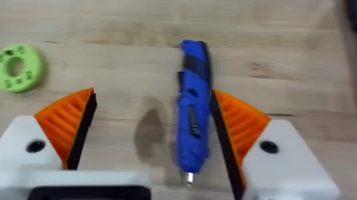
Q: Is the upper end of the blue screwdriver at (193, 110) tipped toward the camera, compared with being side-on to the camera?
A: no
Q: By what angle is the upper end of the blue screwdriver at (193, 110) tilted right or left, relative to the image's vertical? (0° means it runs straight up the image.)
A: 3° right
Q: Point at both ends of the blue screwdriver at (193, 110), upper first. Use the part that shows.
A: (197, 40) and (190, 186)
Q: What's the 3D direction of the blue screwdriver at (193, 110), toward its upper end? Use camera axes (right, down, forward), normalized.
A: (0.07, -0.98, 0.20)
